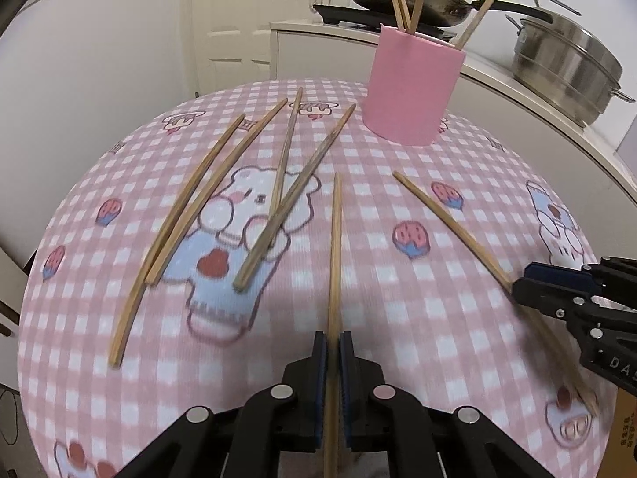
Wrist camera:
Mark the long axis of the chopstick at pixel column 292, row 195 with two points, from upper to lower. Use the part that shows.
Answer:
column 355, row 104 and column 236, row 291
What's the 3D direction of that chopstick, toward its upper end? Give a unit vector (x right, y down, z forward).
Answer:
x=0.32, y=-0.72, z=0.62
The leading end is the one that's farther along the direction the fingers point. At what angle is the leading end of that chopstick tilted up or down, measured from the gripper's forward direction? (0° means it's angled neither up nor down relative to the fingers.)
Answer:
40° up.
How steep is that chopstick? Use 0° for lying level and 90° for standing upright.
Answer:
1°.
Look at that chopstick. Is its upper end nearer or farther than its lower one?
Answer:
Farther.
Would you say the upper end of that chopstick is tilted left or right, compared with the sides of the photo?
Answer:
Right.
